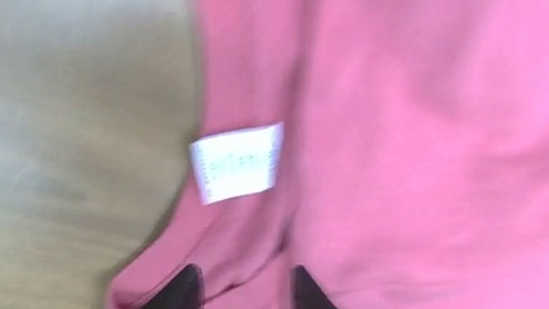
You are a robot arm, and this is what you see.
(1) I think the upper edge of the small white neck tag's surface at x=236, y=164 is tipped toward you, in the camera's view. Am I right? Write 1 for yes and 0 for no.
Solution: 1
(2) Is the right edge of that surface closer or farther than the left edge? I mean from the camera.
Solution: Farther.
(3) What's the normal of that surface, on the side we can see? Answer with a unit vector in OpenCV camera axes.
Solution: x=0.28, y=0.20, z=-0.94
